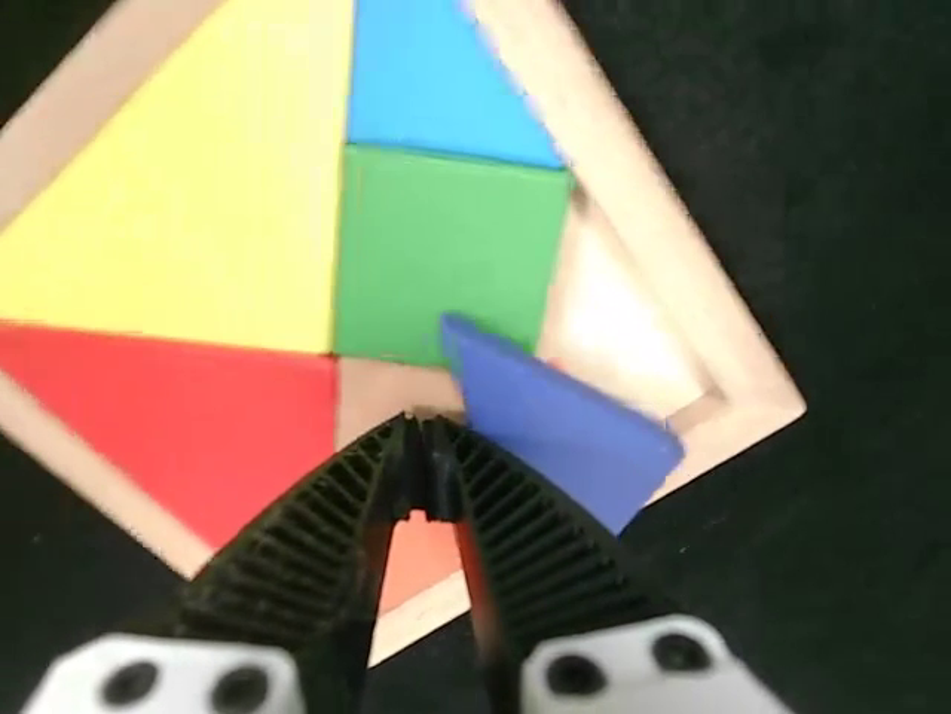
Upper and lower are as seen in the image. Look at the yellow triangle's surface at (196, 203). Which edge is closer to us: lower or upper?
The upper edge.
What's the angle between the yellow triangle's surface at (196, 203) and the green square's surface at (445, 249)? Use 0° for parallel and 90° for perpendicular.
1 deg.
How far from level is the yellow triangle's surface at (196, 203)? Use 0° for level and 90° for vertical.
1 deg.
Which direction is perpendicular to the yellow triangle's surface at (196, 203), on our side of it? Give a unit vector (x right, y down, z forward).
x=0.01, y=0.43, z=-0.90
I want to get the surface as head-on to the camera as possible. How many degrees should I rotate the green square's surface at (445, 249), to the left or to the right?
Turn it 3 deg to the right.
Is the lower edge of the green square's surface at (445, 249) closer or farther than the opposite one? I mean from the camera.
Farther.
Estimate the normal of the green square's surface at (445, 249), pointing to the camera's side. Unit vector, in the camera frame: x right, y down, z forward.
x=0.00, y=0.42, z=-0.91
